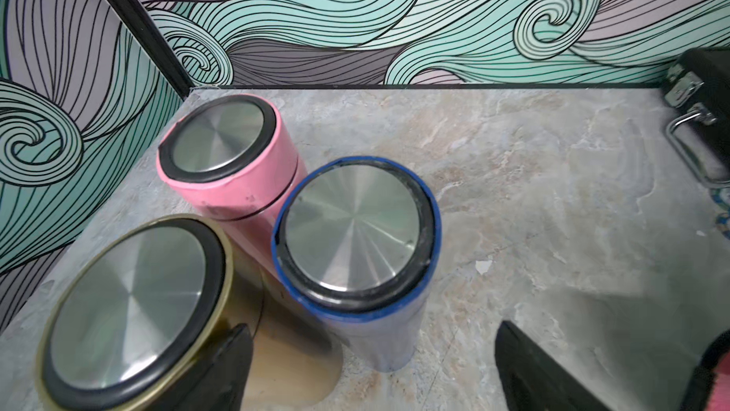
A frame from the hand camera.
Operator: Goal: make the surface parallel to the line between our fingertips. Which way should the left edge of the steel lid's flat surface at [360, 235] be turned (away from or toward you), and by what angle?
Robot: Turn it 2° toward me
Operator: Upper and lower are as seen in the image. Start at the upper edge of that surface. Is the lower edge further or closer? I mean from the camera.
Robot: Closer
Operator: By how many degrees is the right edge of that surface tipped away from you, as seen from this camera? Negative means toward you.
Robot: -5
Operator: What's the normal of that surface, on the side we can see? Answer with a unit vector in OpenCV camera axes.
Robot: [-0.07, -0.50, -0.86]
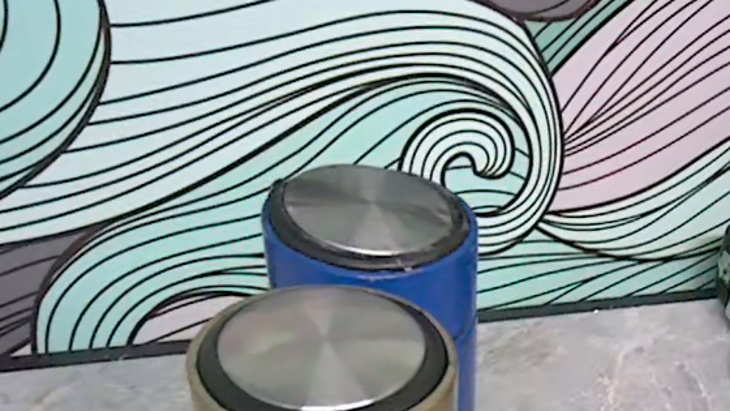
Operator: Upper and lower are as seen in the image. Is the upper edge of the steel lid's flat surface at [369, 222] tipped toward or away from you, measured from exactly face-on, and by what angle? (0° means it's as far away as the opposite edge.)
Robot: 53° away
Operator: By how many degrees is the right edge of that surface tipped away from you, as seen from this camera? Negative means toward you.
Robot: 4
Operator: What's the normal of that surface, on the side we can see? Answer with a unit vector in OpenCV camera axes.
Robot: [0.04, -0.81, -0.59]
